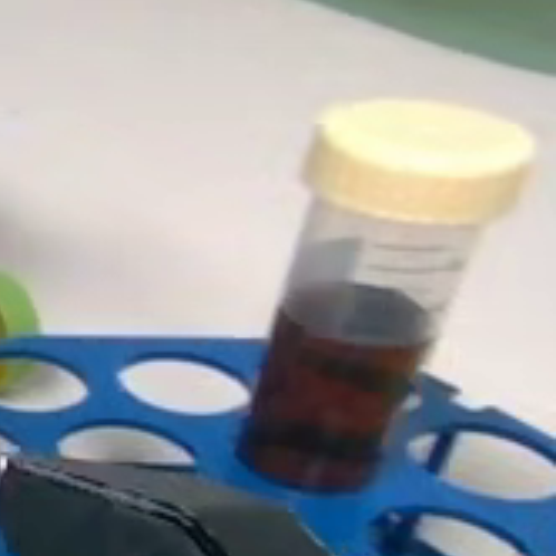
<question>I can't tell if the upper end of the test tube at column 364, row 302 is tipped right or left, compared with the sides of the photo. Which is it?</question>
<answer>right</answer>
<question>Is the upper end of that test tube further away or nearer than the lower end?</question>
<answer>nearer</answer>
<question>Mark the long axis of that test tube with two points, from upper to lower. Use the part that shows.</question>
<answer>column 436, row 103 and column 298, row 487</answer>
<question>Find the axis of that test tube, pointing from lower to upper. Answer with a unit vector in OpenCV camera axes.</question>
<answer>(0.20, -0.87, -0.44)</answer>
